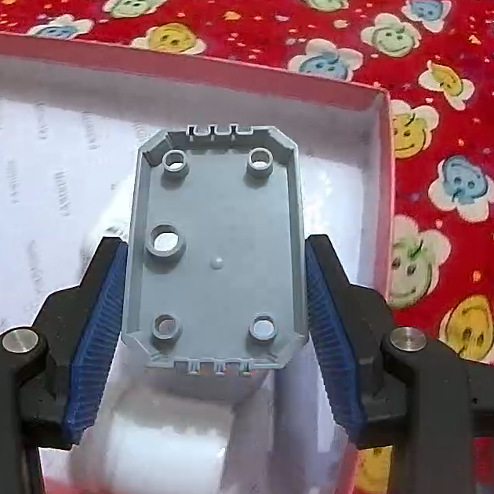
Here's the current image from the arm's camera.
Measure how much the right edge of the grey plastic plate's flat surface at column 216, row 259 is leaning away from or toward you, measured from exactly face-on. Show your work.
Normal (right, down, forward): x=-0.02, y=-0.37, z=-0.93
Result: Toward me by 5°
